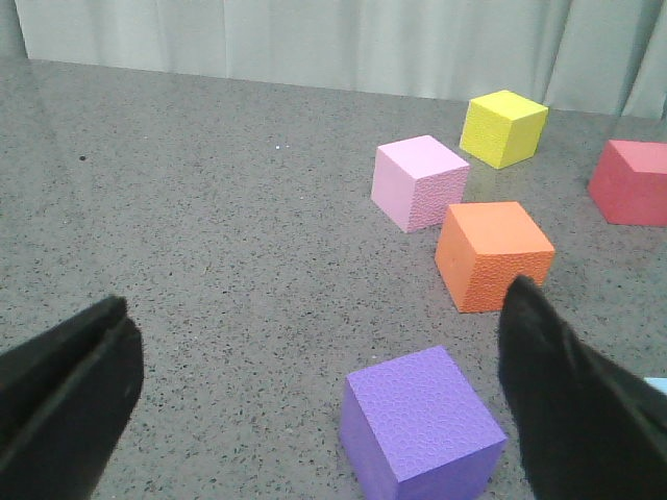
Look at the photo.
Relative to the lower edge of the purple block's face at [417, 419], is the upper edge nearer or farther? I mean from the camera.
Farther.
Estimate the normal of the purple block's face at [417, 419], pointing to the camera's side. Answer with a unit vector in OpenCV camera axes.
[0.05, -0.76, -0.65]
